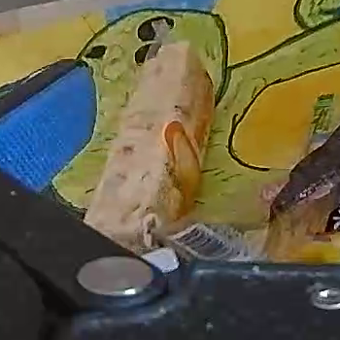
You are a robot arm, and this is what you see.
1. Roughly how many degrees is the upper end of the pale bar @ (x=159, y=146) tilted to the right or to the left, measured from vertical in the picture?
15 degrees right
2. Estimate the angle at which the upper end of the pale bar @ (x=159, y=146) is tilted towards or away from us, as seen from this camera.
46 degrees away
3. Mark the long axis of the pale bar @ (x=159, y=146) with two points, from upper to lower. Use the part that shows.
(x=187, y=41) and (x=132, y=251)
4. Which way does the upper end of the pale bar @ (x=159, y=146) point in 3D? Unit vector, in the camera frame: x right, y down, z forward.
(0.18, -0.71, 0.68)
